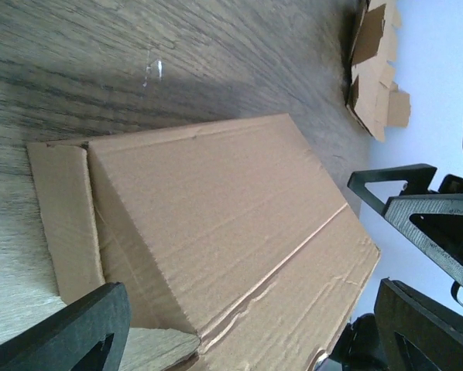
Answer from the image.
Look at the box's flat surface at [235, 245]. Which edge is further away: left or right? the right edge
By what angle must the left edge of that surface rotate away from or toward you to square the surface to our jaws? turn it away from me by 40°
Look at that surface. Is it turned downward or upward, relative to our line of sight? upward
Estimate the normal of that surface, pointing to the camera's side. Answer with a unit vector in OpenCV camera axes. (0.59, -0.47, -0.65)
